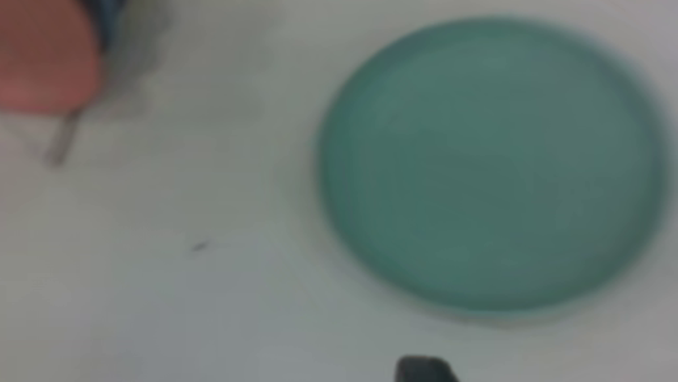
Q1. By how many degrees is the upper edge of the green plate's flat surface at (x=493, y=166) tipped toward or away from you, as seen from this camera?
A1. away by 29 deg

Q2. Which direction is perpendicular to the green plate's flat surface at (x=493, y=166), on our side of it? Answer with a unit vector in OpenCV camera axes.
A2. x=-0.16, y=-0.46, z=-0.87

